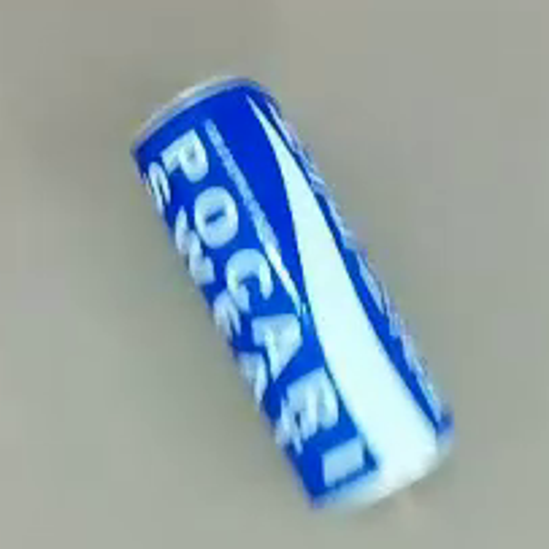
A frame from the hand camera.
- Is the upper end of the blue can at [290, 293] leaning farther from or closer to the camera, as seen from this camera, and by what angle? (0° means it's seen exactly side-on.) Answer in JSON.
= {"direction": "farther", "degrees": 7}
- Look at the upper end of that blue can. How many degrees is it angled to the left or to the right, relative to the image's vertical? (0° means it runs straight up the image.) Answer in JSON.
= {"direction": "left", "degrees": 29}
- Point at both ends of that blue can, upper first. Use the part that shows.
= [181, 96] and [397, 490]
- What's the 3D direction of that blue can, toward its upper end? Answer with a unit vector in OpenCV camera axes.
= [-0.48, -0.87, 0.14]
